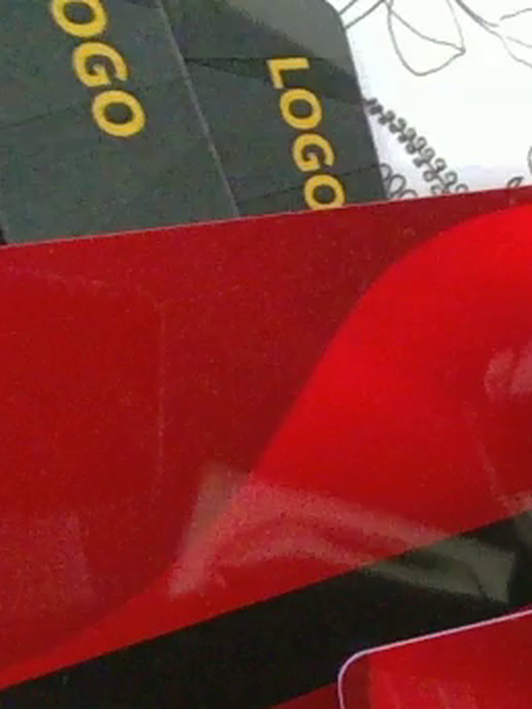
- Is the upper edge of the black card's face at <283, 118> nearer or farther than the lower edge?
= Farther.
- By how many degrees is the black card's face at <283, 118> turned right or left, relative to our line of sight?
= Right by 15°.
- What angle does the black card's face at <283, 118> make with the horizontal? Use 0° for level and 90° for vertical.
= 3°.
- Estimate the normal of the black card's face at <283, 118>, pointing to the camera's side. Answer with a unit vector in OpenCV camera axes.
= (0.21, -0.10, -0.97)
